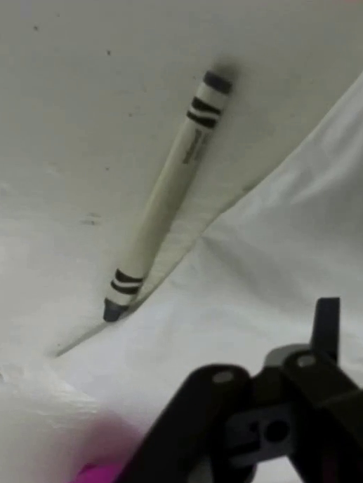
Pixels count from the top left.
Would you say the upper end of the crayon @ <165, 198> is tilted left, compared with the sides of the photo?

no

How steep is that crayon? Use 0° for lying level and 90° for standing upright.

0 deg

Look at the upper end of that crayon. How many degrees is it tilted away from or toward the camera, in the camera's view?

toward the camera by 19 deg

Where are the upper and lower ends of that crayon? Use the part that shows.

<220, 76> and <110, 322>

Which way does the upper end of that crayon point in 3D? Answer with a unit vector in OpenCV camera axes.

x=0.38, y=-0.85, z=-0.36

